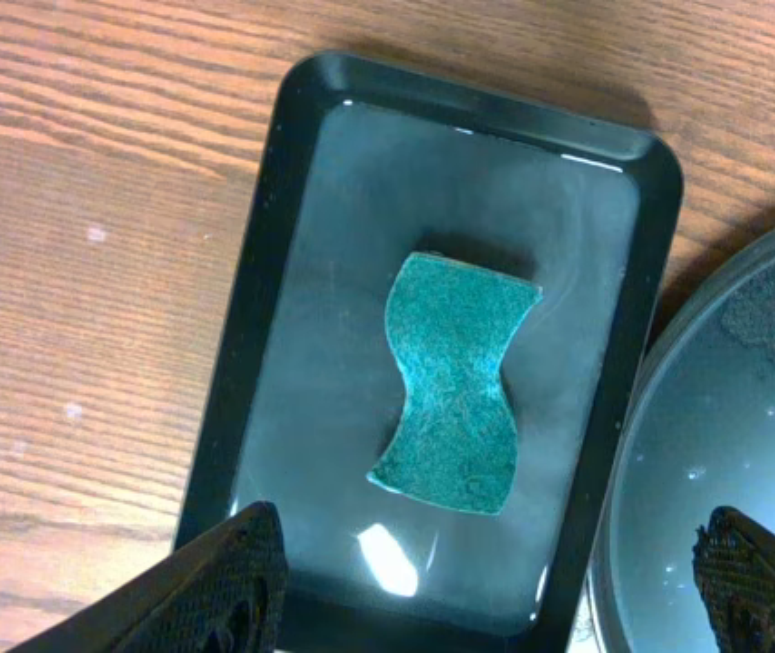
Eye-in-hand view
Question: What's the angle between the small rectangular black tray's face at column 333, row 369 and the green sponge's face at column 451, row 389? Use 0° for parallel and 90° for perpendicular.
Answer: 2°.

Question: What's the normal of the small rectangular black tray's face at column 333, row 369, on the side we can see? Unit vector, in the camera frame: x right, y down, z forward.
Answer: (-0.14, 0.03, -0.99)

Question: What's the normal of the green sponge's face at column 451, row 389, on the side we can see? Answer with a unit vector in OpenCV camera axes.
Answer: (-0.14, 0.00, -0.99)

